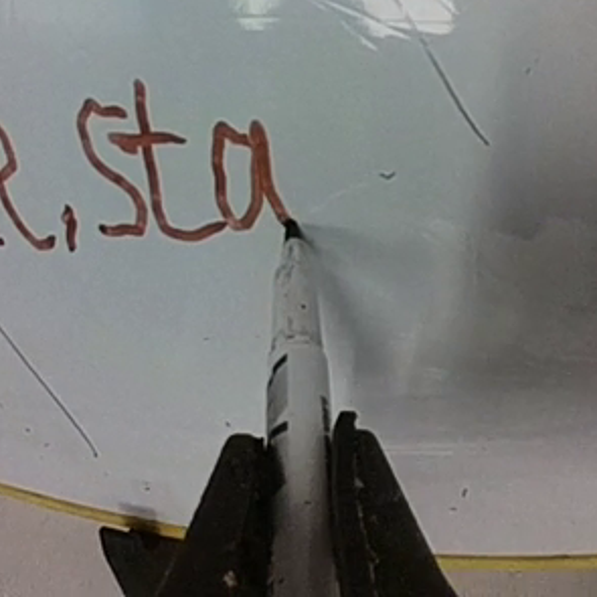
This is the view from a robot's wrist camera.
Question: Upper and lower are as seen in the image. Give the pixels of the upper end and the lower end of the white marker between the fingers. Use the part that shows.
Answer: x=293, y=221 and x=305, y=596

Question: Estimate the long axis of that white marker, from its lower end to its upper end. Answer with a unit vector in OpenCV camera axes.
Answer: x=-0.02, y=-0.49, z=0.87

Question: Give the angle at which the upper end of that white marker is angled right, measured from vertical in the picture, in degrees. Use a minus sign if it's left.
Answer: -2

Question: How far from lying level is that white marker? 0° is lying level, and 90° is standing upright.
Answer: 35 deg

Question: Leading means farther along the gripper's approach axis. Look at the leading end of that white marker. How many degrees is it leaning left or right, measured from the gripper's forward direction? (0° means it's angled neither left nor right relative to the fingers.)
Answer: 1 deg left

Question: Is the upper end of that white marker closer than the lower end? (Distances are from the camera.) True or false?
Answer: false

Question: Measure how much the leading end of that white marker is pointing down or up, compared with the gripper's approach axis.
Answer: 12 deg down

